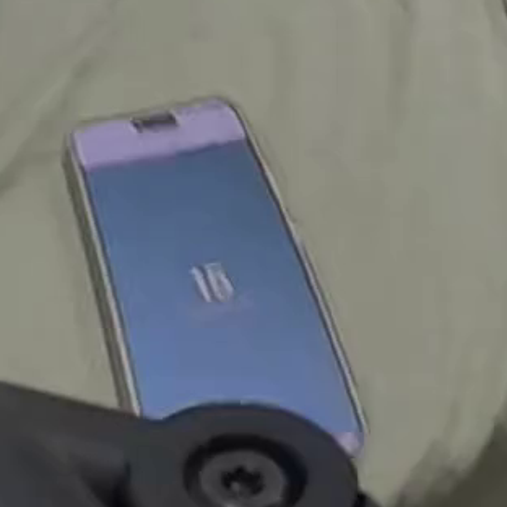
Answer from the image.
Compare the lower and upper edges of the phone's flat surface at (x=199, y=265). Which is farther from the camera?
upper
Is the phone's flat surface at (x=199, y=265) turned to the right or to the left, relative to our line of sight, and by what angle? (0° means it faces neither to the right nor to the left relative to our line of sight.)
18 degrees right
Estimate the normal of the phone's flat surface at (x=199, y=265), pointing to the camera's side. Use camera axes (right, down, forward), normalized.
x=0.29, y=-0.54, z=-0.79
